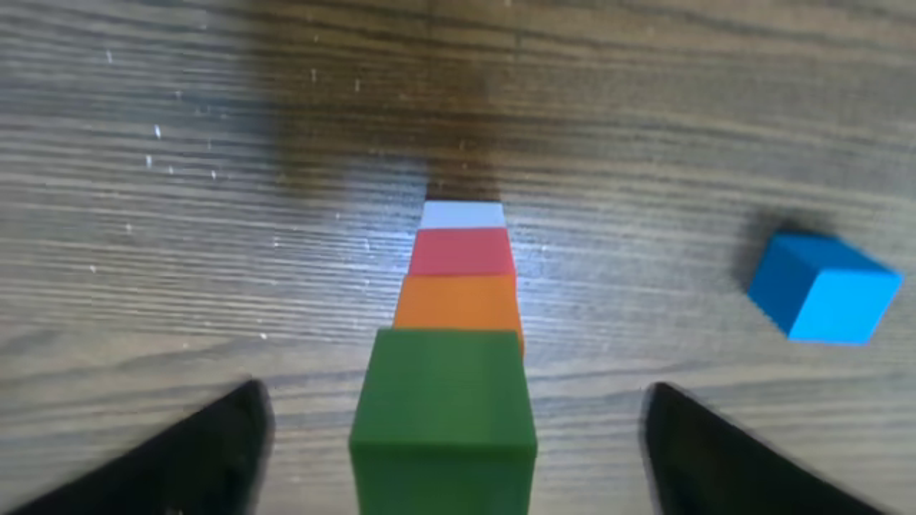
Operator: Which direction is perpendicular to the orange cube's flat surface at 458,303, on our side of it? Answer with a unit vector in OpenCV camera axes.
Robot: x=0.01, y=-0.87, z=-0.49
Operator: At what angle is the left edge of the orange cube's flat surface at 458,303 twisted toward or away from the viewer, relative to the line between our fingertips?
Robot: 0 degrees.
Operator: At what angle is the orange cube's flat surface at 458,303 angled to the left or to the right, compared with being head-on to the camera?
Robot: 1 degree to the right.
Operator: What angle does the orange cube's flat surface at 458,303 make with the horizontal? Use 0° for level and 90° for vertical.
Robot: 88 degrees.
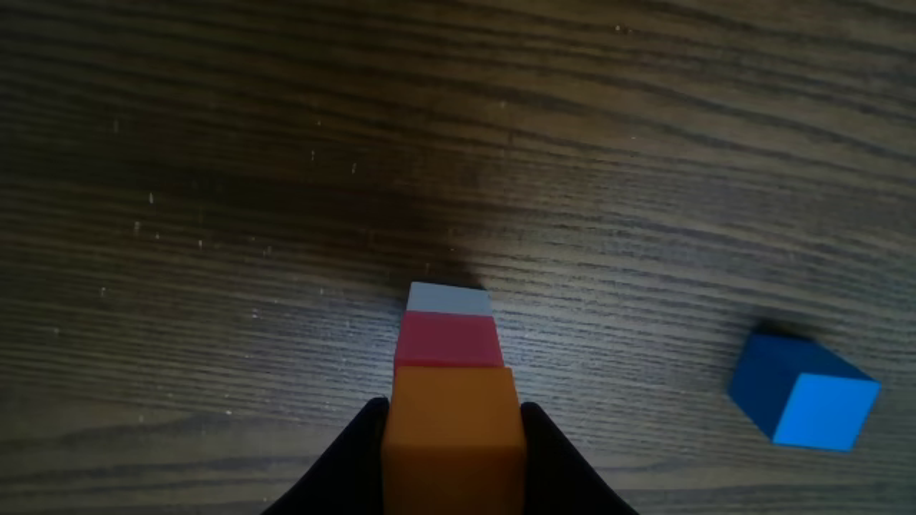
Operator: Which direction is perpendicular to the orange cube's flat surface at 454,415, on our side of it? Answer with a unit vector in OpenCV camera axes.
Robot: x=0.04, y=-0.92, z=-0.39
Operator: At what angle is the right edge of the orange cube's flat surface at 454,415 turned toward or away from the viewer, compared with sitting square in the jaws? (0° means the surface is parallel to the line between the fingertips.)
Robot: 3 degrees away from the viewer.
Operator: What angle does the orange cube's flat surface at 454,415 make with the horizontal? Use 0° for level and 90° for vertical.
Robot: 84 degrees.
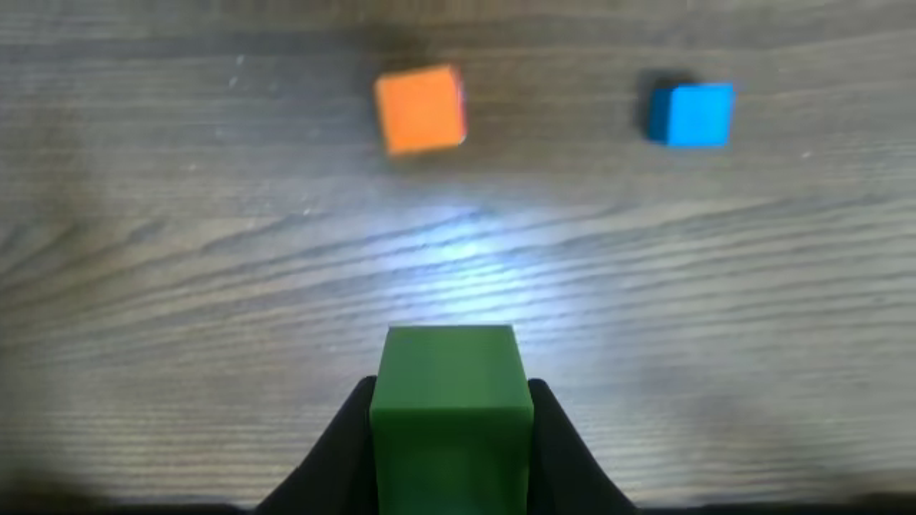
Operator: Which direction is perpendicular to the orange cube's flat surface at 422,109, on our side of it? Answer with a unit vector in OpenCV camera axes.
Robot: x=-0.01, y=0.37, z=-0.93
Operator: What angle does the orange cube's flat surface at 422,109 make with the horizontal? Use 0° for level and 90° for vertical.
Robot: 5 degrees.
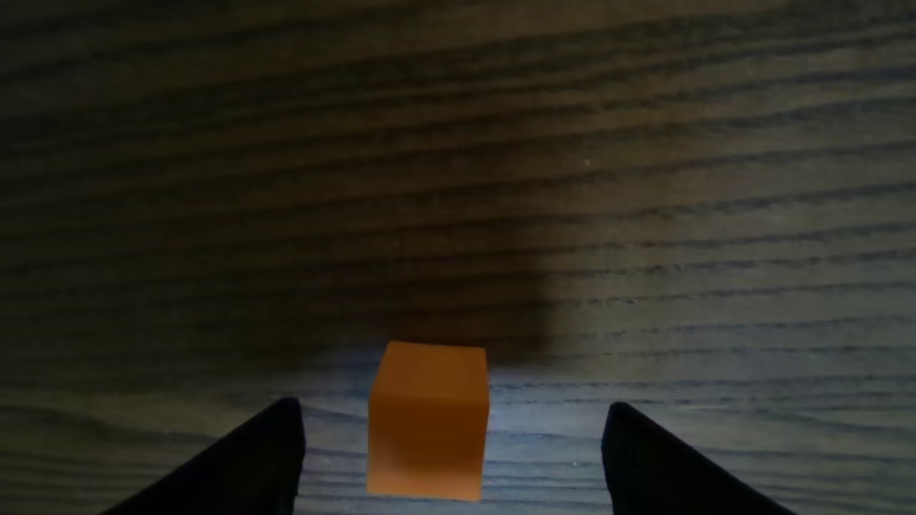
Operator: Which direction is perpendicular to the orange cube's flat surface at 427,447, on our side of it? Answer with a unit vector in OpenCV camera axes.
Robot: x=0.02, y=0.09, z=-1.00
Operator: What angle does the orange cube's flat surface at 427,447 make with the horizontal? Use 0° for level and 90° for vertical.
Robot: 9 degrees.
